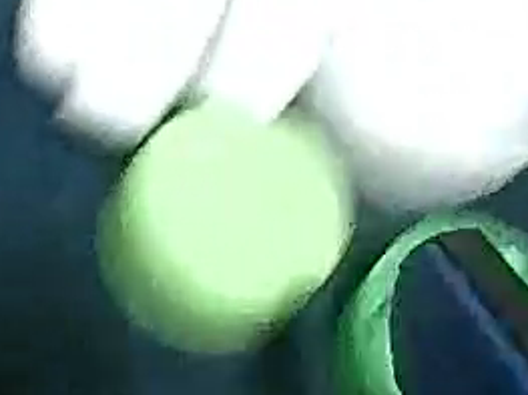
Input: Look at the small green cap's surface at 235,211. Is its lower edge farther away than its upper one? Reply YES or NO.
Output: NO
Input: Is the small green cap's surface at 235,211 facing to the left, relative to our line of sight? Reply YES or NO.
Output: NO
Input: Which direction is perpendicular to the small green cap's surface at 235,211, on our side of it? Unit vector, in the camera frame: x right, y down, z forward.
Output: [0.36, -0.28, -0.89]
